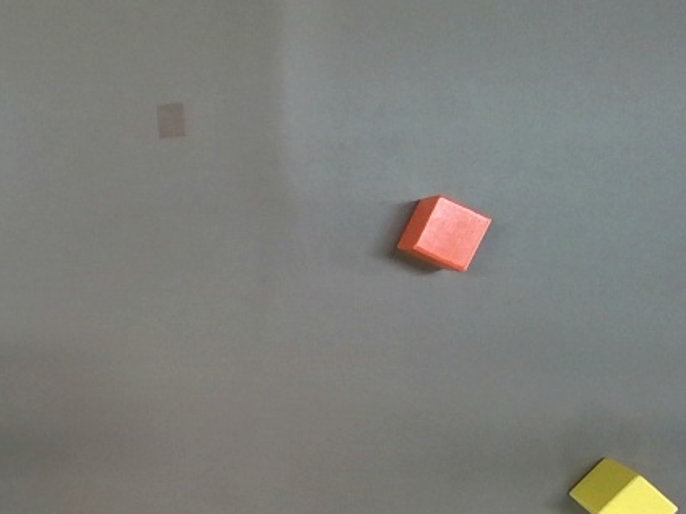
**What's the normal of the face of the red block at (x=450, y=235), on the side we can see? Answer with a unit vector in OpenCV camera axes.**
[0.24, -0.03, -0.97]

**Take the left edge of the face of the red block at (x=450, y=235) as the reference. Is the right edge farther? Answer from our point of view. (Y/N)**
Y

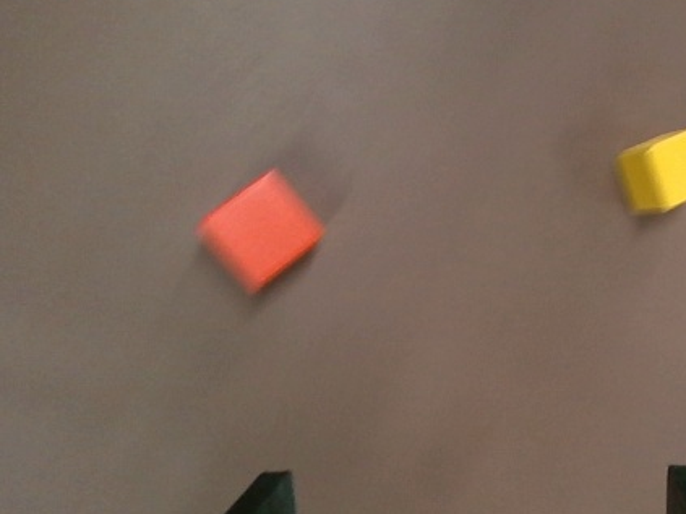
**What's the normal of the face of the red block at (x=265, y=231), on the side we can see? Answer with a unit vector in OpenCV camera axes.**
[0.06, -0.02, -1.00]

